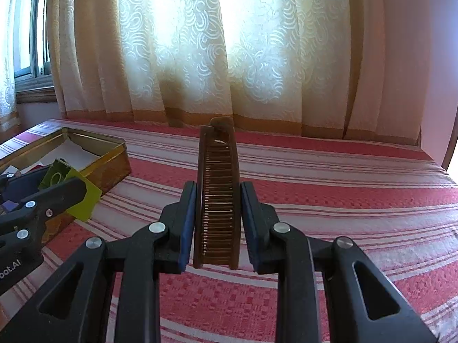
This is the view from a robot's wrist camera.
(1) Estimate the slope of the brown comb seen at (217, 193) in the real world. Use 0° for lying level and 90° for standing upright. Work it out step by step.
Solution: Ends: upper (218, 116); lower (216, 269)
Axis, lower to upper (right, down, forward): x=-0.02, y=-0.88, z=0.47
Up: x=0.03, y=-0.84, z=-0.54
Result: 29 degrees
